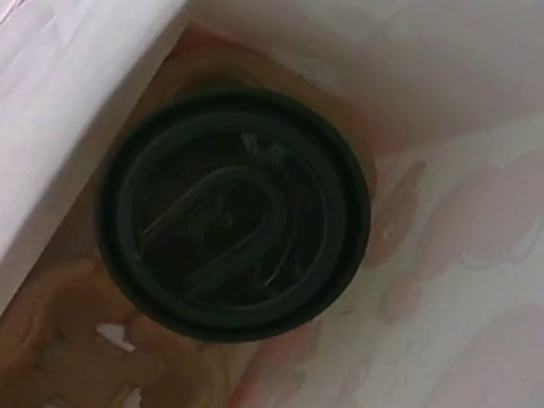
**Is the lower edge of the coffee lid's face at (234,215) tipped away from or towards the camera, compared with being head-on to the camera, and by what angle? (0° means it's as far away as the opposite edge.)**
away from the camera by 4°

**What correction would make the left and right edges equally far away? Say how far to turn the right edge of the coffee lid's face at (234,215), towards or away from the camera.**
turn it towards the camera by 8°

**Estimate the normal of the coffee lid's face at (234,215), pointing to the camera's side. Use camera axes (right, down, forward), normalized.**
x=0.19, y=0.06, z=-0.98

